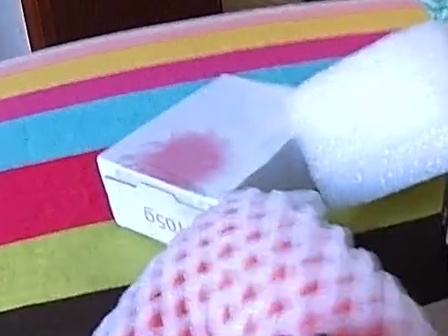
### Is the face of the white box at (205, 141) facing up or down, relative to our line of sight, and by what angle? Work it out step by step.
Normal (right, down, forward): (-0.12, -0.83, -0.55)
Result: Up by 59°

